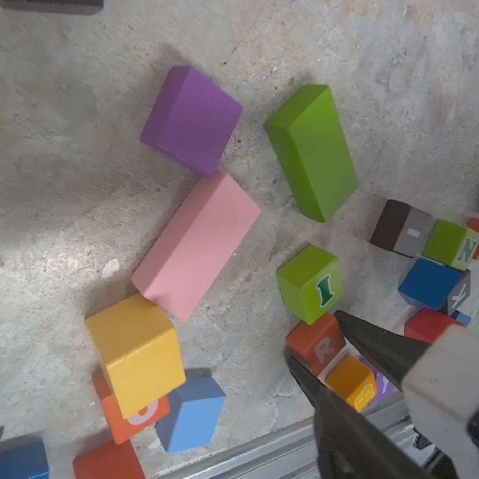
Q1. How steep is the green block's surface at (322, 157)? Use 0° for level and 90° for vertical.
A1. 1°.

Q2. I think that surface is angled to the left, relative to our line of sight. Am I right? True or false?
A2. False.

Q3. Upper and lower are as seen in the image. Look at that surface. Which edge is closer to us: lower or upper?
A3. Upper.

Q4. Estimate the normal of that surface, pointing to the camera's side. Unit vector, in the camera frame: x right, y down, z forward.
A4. x=0.60, y=0.37, z=-0.70

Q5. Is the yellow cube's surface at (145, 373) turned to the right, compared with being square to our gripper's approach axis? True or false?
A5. True.

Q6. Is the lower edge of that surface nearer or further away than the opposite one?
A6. Further away.

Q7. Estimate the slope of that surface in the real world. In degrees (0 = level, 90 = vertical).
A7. 2°.

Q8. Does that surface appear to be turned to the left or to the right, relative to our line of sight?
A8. Right.

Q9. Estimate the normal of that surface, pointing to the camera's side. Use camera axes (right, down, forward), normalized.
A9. x=0.59, y=0.35, z=-0.73

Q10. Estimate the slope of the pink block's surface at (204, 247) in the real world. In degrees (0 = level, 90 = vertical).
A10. 1°.

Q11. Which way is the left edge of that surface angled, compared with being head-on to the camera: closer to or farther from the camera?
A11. Closer.

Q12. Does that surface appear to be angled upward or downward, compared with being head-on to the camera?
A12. Down.

